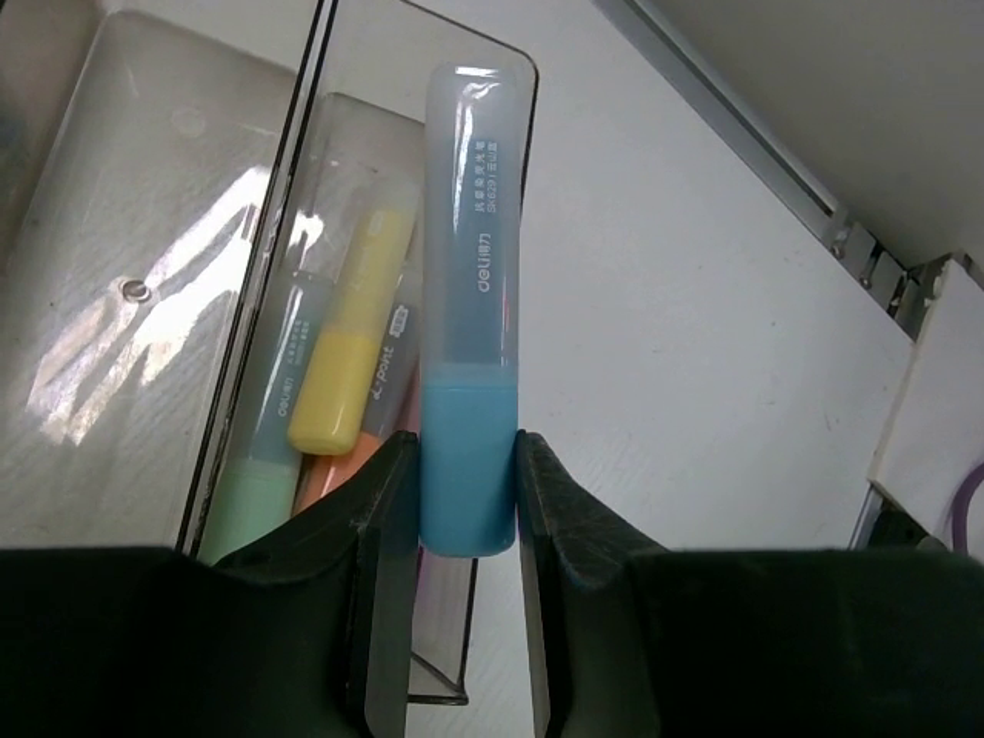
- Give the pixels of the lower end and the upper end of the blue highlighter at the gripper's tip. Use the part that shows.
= (466, 556) and (474, 66)
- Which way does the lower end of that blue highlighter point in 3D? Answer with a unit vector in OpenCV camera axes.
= [-0.01, 0.99, -0.11]
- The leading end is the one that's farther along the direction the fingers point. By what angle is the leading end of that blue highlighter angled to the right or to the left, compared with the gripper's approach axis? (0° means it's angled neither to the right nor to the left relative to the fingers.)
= 1° to the right.
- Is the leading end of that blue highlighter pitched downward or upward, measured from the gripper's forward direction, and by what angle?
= 34° upward.
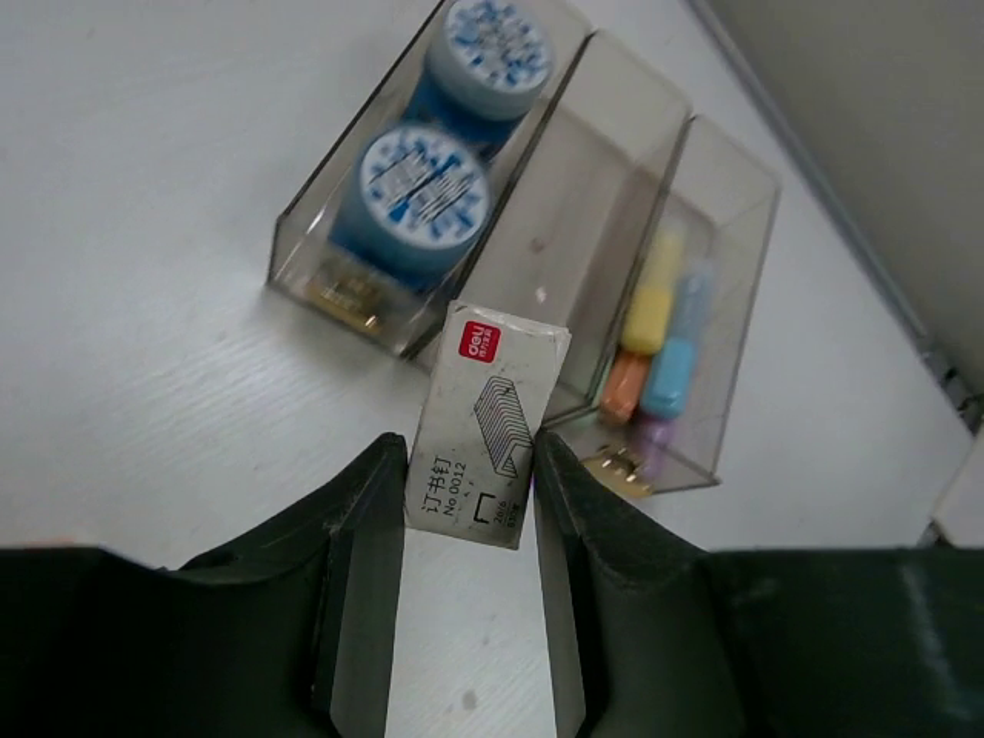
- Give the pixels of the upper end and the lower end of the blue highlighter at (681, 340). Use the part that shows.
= (704, 259) and (658, 417)
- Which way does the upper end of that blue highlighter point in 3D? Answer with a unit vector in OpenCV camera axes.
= [0.38, -0.78, 0.50]
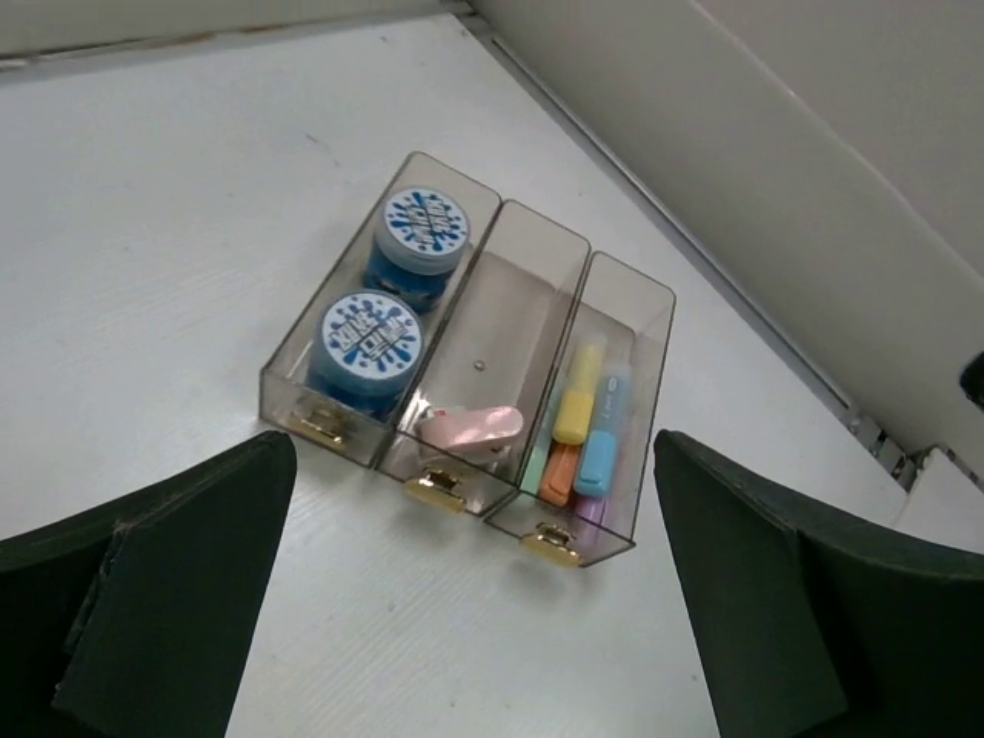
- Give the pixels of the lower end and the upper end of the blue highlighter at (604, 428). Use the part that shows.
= (589, 497) and (619, 361)
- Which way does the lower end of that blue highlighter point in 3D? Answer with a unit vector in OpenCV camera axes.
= [-0.29, 0.70, -0.65]
